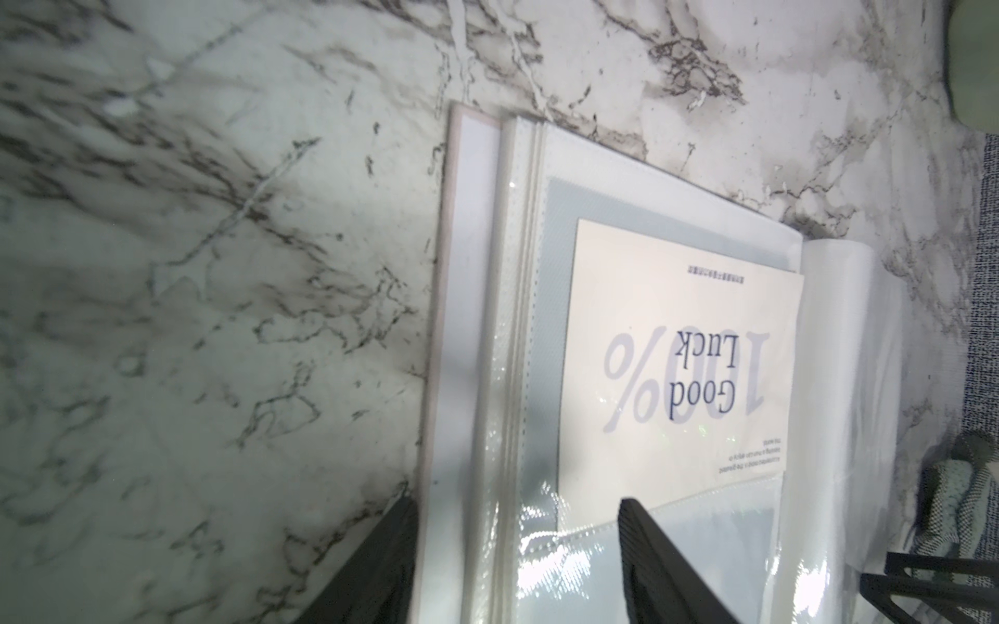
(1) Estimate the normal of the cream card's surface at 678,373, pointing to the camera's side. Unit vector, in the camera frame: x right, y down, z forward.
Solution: [0.44, 0.04, -0.90]
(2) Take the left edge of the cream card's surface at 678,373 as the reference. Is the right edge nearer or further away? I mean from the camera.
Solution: Further away.
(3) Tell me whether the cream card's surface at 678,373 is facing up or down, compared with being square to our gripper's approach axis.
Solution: Up.
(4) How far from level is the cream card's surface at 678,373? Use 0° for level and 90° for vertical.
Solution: 0 degrees.
